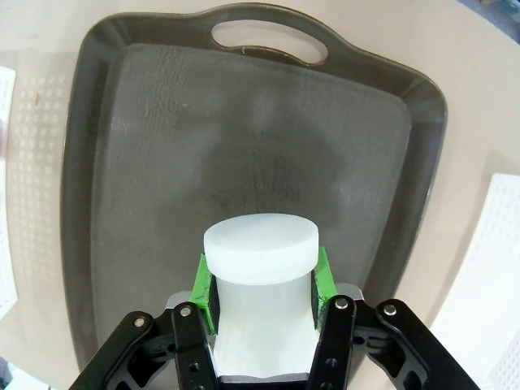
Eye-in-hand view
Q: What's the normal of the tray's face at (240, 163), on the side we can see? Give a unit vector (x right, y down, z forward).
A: x=0.00, y=0.22, z=-0.97
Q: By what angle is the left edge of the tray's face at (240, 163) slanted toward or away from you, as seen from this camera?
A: 4 deg away
